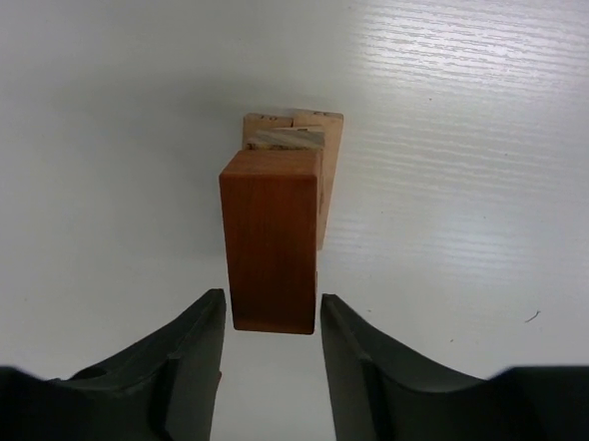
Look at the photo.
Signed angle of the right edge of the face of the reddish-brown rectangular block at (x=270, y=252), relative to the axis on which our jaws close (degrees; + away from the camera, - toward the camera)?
-7

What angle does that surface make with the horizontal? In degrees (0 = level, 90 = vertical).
1 degree.

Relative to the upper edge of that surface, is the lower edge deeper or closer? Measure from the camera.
Deeper.

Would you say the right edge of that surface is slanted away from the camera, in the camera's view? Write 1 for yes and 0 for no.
0

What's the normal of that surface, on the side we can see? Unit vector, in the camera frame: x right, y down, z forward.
[-0.08, 0.40, -0.91]

